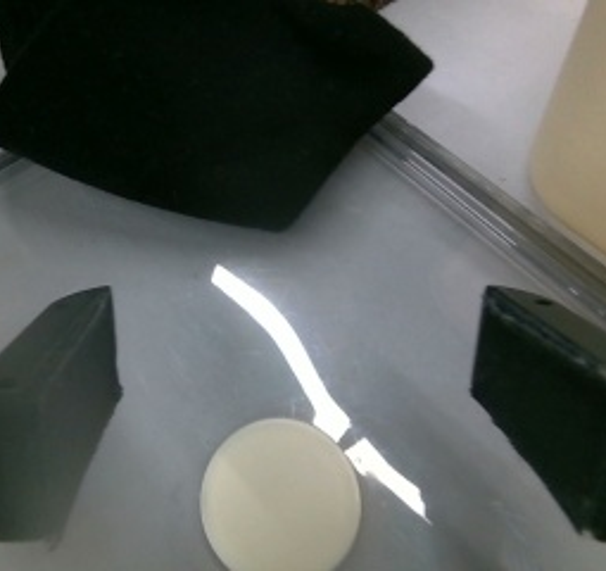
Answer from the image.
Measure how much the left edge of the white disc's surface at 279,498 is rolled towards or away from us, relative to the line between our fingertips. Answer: away by 8°
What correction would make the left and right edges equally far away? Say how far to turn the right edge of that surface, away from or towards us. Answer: turn it away from us by 4°
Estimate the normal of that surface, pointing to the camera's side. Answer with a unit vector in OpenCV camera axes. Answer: [-0.03, -0.48, -0.88]
